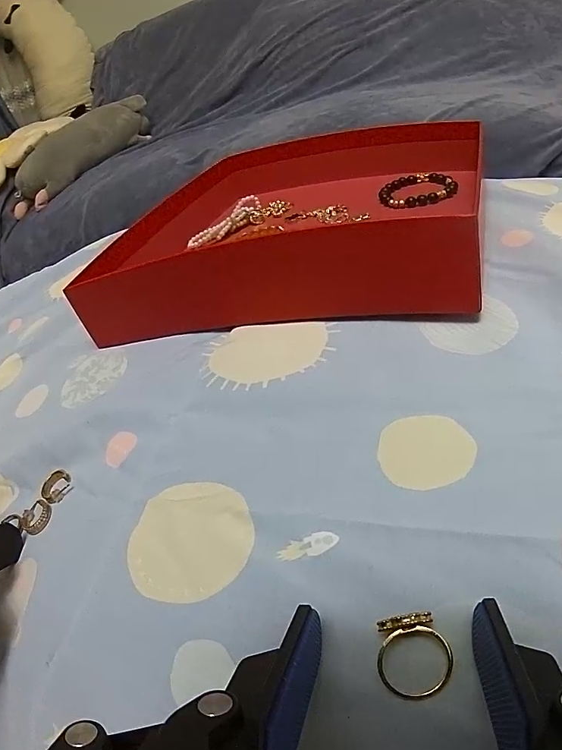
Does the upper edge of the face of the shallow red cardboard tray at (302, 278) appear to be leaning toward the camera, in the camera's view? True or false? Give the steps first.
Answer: Normal (right, down, forward): (-0.31, 0.67, -0.67)
Result: true
